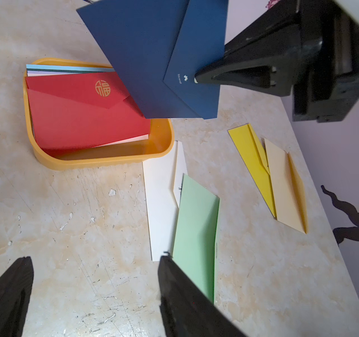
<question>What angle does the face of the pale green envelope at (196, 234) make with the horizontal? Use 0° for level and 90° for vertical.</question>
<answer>0 deg</answer>
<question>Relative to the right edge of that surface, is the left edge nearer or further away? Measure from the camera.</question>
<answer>Nearer</answer>
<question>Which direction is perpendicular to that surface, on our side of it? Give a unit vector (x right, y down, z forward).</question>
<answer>(0.68, -0.31, -0.66)</answer>
